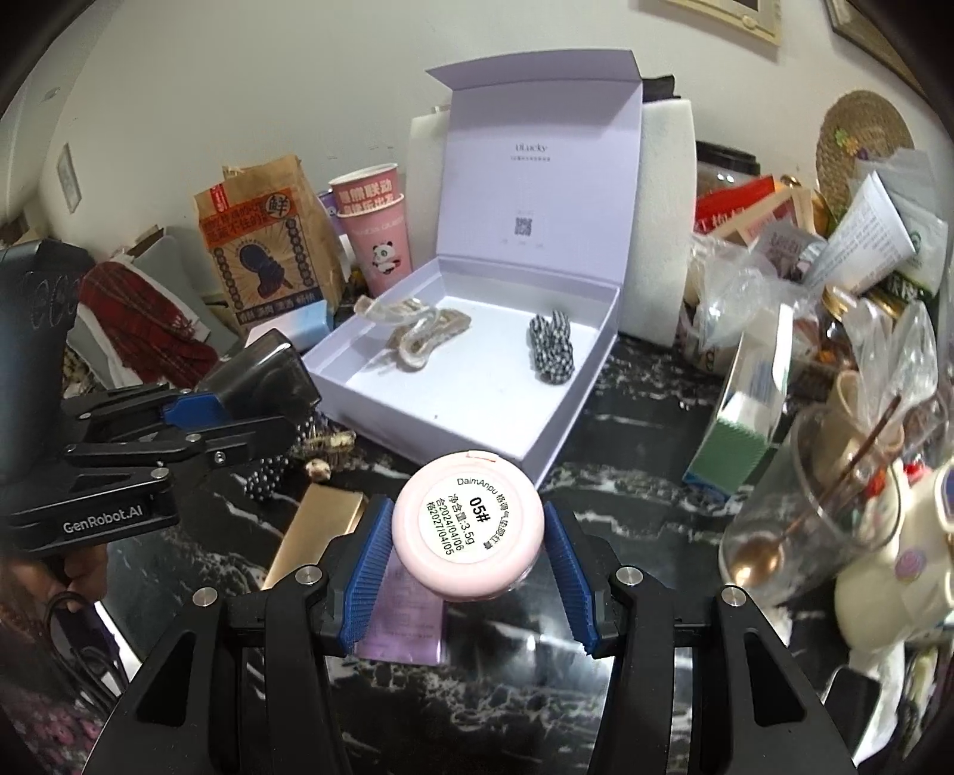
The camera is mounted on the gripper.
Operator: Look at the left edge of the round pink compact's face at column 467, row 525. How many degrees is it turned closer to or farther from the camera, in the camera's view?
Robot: Farther by 9 degrees.
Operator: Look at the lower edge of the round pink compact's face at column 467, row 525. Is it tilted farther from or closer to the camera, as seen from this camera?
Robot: Closer.
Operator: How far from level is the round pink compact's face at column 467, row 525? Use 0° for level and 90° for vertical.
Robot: 9 degrees.
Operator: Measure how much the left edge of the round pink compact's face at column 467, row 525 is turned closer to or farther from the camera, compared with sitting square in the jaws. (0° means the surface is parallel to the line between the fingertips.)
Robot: Farther by 8 degrees.
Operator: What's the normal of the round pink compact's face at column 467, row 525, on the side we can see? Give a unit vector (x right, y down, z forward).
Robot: (-0.12, -0.60, -0.79)
